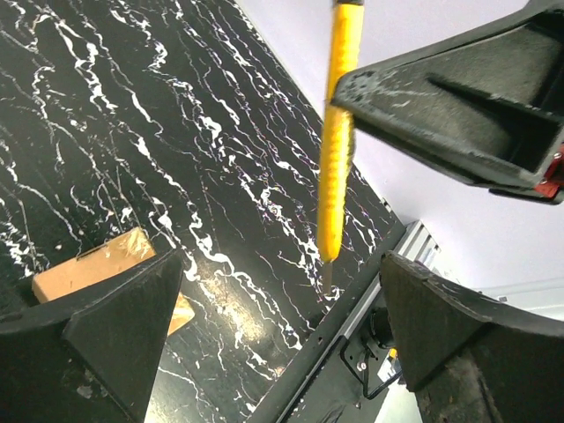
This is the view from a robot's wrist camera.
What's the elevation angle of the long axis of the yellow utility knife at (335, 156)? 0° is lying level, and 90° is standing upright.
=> 32 degrees
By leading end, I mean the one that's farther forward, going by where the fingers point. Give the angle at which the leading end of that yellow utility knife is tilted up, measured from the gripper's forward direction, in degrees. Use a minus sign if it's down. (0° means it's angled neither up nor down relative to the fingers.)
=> 51
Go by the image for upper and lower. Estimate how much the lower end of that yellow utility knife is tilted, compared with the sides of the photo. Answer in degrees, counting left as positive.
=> 4
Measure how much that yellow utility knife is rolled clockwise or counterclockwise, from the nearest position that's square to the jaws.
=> clockwise by 2 degrees
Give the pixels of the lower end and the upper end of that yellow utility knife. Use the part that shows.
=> (324, 293) and (346, 0)
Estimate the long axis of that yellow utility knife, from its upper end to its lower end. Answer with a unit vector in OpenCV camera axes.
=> (-0.05, 0.98, 0.18)
